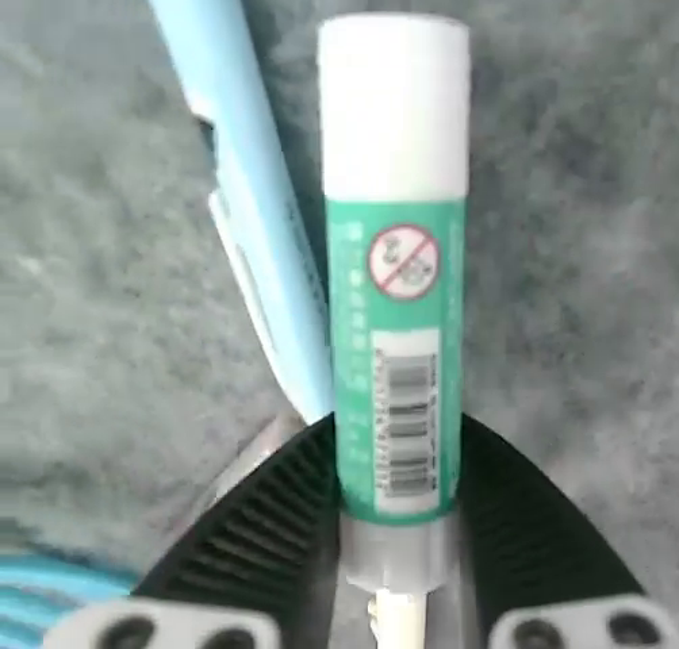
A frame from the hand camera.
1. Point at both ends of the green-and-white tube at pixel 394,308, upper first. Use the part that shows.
388,13 and 398,594
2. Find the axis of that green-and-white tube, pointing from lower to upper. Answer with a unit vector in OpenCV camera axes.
x=-0.05, y=-0.94, z=-0.35
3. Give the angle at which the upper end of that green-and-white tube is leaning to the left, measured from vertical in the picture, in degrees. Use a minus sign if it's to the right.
1
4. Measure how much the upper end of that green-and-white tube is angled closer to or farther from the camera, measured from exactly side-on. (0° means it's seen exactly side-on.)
Closer by 23 degrees
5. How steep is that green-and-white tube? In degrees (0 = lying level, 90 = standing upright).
11 degrees
